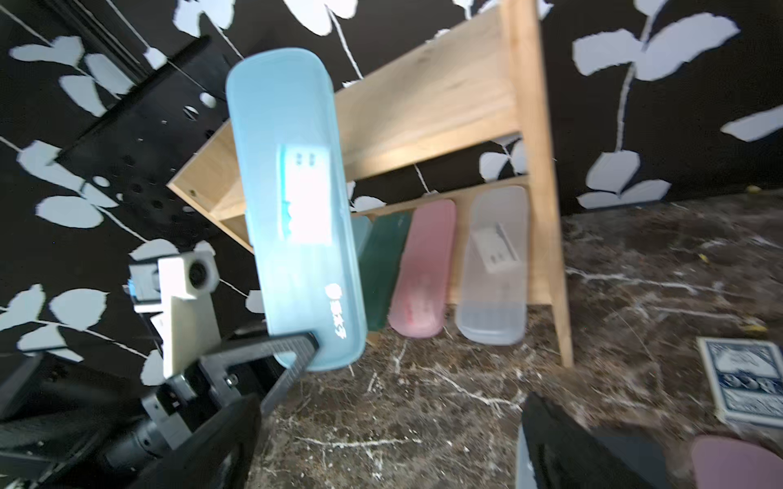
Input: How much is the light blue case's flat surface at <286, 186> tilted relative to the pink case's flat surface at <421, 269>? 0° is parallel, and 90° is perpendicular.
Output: 52 degrees.
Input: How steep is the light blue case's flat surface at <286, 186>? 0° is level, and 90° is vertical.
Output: 51 degrees.
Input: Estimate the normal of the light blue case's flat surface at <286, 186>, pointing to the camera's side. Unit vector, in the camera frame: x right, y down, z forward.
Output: x=-0.01, y=0.06, z=-1.00
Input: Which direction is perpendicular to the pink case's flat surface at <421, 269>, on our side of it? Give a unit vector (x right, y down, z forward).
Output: x=-0.47, y=-0.60, z=-0.65
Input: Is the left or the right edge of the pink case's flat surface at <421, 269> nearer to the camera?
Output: Right.
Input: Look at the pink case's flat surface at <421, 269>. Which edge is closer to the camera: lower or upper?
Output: Lower.
